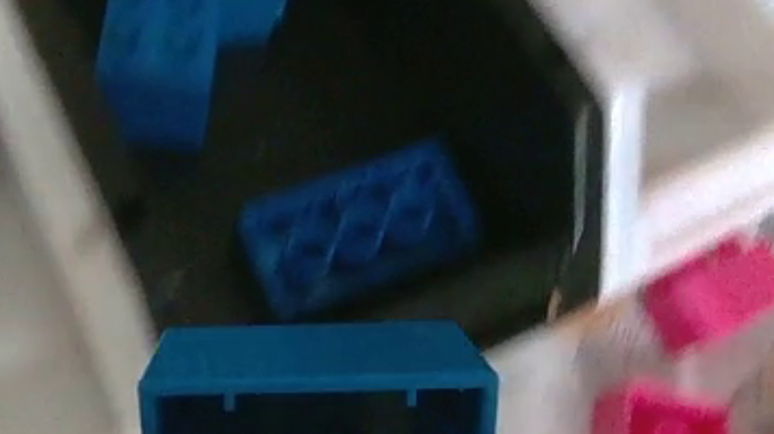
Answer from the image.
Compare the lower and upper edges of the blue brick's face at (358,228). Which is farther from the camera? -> Upper.
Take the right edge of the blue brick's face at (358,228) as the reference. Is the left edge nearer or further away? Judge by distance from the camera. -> Nearer.
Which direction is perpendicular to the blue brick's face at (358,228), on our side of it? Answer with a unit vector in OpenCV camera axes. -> [0.27, -0.32, -0.91]
